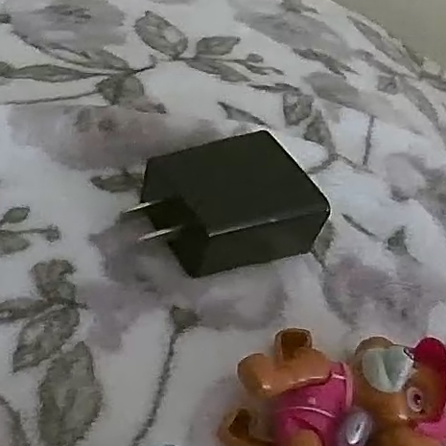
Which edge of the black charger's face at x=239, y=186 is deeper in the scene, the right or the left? The right edge.
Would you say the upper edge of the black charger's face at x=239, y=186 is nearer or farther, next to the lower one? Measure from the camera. Farther.
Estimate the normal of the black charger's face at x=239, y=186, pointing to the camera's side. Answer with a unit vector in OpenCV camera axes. [0.26, -0.61, -0.75]
